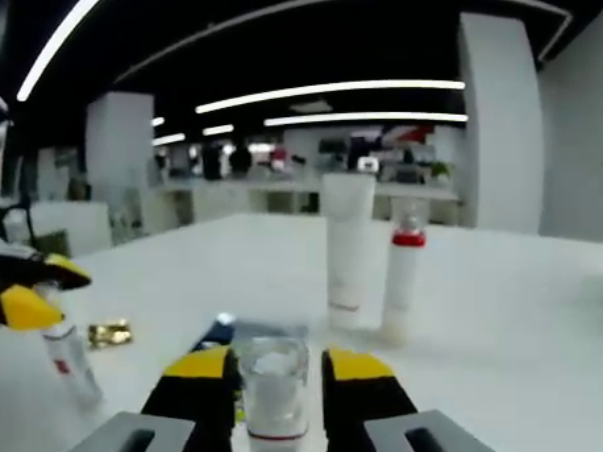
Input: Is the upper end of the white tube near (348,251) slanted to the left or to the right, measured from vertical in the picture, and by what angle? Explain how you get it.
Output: Ends: upper (348,174); lower (344,328)
Result: to the right by 2°
